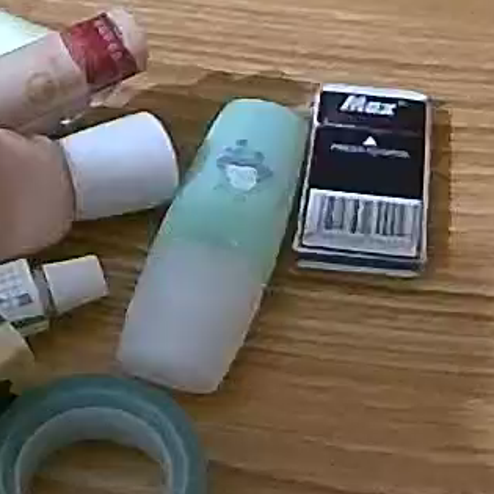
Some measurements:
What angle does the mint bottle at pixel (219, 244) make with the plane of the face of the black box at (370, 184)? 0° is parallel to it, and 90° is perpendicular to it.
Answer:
1°
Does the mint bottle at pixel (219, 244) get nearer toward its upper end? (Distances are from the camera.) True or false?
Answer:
False
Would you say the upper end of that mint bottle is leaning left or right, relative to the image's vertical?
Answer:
Right
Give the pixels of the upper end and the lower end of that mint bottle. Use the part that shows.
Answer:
(272, 100) and (163, 386)
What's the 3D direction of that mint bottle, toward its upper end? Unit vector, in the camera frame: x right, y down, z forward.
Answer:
(0.28, -0.81, 0.51)
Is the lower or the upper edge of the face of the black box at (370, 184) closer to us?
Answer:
Lower
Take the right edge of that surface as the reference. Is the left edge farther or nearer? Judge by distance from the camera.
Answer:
Nearer
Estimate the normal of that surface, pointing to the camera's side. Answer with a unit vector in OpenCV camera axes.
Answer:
(0.07, -0.54, -0.84)
